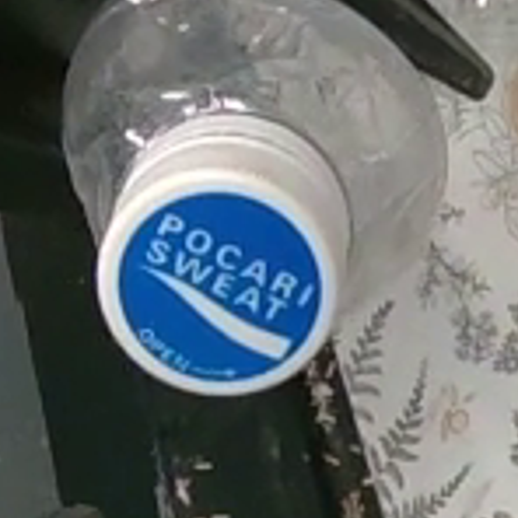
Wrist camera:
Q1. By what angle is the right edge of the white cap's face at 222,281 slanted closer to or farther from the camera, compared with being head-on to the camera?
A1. Closer to the camera by 7 degrees.

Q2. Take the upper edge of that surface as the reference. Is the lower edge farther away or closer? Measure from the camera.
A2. Farther away.

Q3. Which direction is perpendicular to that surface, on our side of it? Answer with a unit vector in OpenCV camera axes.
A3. (-0.09, 0.27, -0.96)

